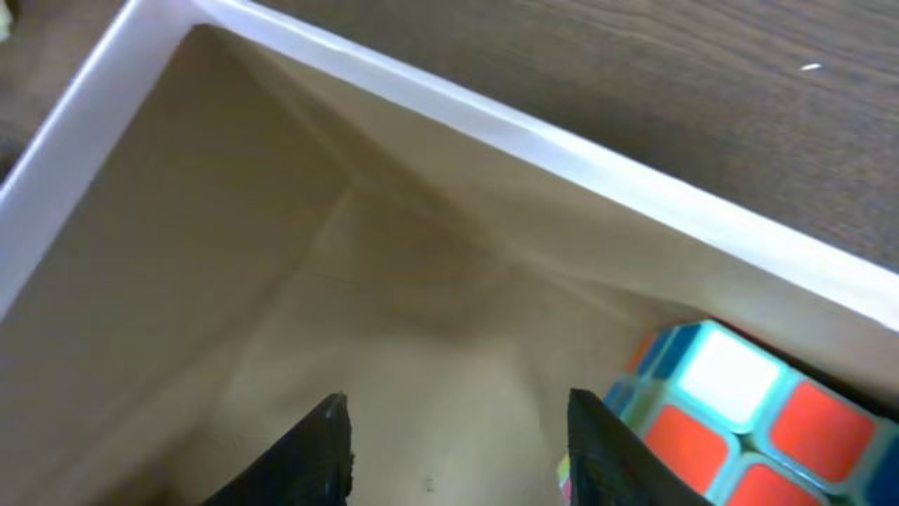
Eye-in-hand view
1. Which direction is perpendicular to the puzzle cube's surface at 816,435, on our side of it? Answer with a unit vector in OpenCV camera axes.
[-0.16, -0.24, -0.96]
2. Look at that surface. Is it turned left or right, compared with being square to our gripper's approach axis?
Left
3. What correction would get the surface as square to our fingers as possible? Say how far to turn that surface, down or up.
Turn it 39 deg down
